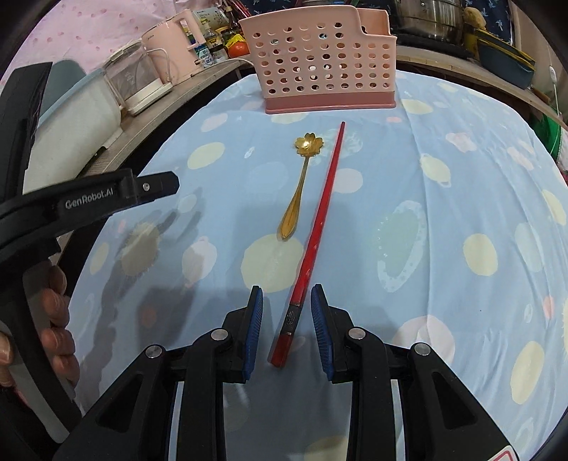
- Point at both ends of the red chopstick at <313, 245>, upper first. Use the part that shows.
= <343, 121> and <276, 366>
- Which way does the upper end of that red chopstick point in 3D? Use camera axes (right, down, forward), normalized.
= x=0.30, y=-0.83, z=0.48
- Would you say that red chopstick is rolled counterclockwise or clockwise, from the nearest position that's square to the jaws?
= clockwise
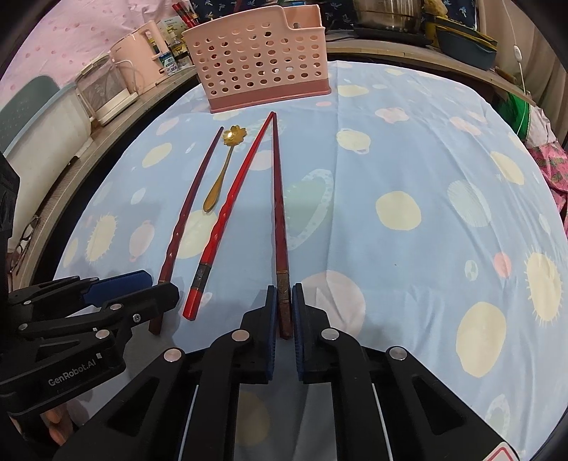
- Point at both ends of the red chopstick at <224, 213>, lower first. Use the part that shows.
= <188, 319> and <272, 111>
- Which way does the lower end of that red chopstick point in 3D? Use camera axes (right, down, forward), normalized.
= x=-0.19, y=0.84, z=-0.51
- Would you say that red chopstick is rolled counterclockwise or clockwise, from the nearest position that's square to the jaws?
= clockwise
